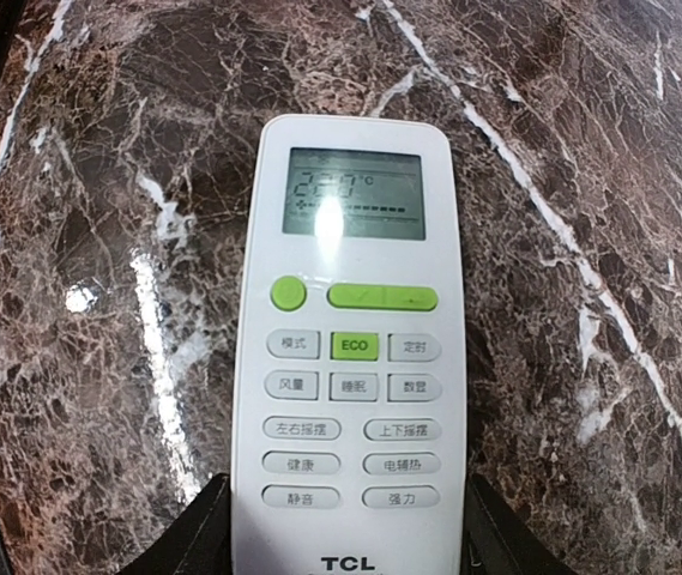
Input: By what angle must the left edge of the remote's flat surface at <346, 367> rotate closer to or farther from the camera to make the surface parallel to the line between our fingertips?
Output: turn it 5° farther from the camera
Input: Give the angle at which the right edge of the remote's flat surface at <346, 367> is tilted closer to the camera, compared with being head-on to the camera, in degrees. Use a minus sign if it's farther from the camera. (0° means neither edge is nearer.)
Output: -5
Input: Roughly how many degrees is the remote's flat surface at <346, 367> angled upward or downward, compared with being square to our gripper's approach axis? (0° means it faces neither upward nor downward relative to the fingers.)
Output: 41° upward
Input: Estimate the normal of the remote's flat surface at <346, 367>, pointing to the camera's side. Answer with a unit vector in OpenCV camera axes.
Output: x=0.07, y=-0.28, z=-0.96
